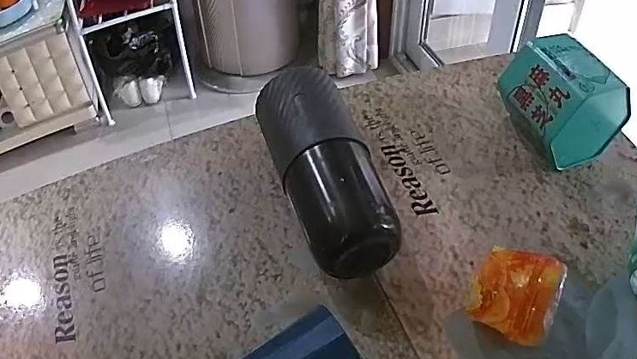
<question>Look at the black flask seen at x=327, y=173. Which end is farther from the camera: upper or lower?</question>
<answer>Upper</answer>
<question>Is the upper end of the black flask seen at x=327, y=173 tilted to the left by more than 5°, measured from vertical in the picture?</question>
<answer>Yes</answer>
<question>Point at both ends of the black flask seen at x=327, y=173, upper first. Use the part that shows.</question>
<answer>x=283, y=71 and x=372, y=275</answer>
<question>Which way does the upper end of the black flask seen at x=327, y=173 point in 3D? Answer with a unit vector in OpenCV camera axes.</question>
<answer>(-0.32, -0.76, 0.57)</answer>
